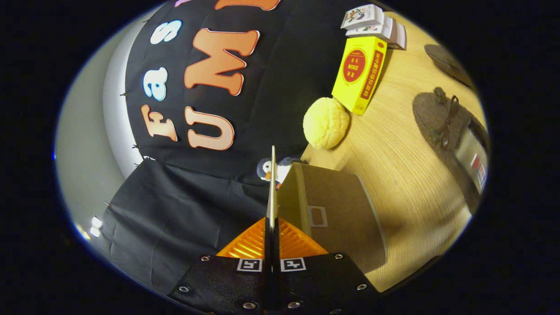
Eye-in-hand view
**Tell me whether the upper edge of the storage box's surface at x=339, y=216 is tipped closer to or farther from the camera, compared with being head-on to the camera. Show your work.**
Normal (right, down, forward): [0.31, -0.74, -0.60]
Result: Farther from the camera.

